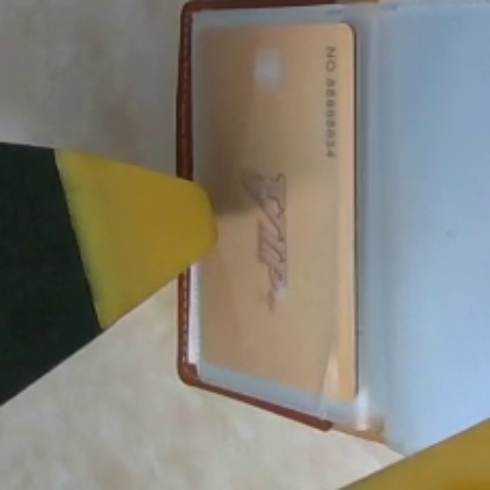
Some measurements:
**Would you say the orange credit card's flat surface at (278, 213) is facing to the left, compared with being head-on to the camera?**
Yes

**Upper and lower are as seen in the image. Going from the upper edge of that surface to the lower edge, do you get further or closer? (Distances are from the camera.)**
Further

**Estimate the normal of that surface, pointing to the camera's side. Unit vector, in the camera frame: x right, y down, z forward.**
[-0.85, 0.11, -0.52]

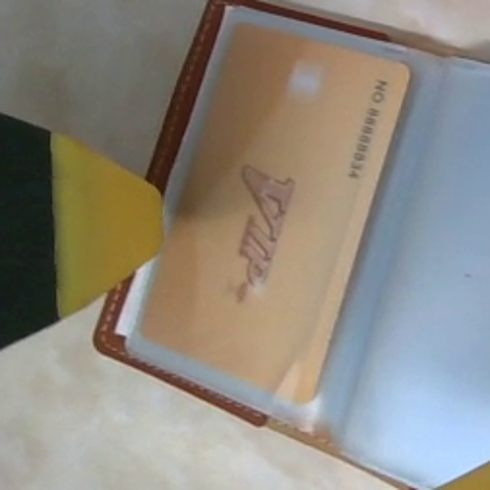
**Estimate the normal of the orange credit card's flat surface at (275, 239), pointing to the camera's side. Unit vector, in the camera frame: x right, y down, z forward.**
[-0.65, -0.04, -0.76]

